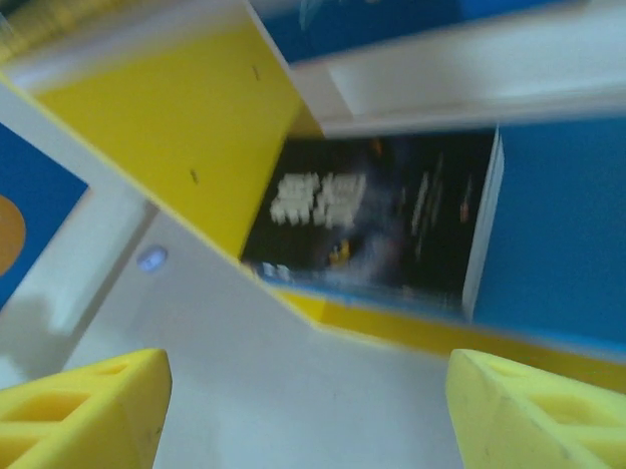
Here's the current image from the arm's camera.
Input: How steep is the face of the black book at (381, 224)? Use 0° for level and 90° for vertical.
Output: 4 degrees.
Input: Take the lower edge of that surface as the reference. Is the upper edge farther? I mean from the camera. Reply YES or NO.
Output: YES
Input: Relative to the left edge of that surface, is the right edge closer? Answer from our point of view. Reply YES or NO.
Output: YES
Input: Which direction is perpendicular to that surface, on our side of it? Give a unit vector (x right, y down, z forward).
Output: [-0.49, -0.45, -0.75]
